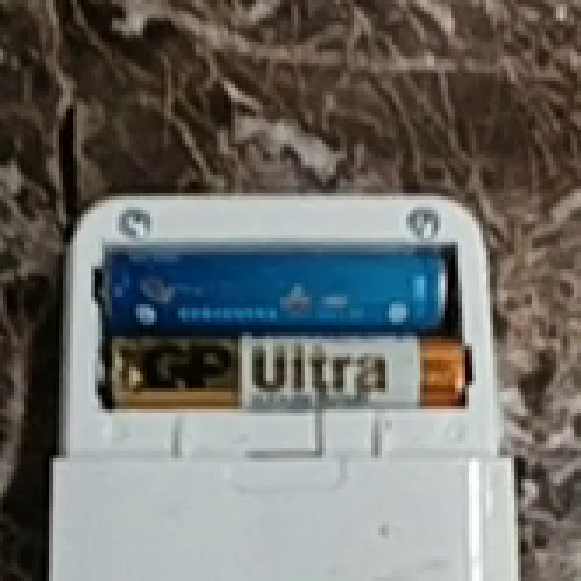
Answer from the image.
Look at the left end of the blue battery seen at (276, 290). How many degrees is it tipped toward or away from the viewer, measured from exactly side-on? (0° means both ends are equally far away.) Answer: 2 degrees toward the viewer.
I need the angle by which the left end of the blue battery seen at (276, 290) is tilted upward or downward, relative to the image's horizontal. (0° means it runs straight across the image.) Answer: 2 degrees upward.
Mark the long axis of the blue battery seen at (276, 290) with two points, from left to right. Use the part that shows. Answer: (103, 285) and (449, 296)
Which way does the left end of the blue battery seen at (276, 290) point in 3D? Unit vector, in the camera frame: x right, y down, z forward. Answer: [-1.00, -0.03, -0.05]
